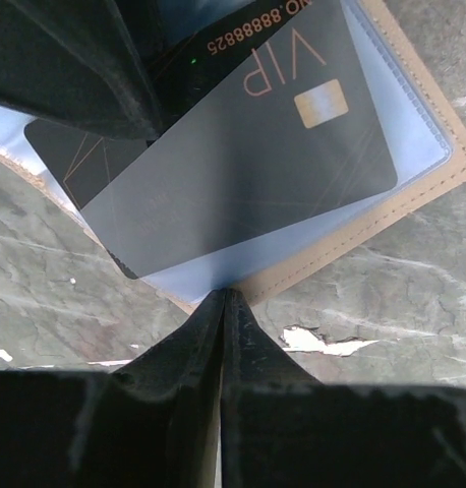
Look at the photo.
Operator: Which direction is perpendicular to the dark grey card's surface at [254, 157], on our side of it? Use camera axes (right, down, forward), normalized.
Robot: [-0.10, 0.56, -0.82]
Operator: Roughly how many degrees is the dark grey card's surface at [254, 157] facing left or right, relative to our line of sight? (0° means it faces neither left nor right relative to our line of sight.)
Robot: 4° left.
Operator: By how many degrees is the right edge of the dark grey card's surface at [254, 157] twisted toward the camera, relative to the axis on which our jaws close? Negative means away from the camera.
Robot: 4
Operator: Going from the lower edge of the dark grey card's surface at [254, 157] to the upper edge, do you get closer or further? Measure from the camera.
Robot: Closer.
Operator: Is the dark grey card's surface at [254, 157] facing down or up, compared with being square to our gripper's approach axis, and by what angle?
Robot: 16° up.
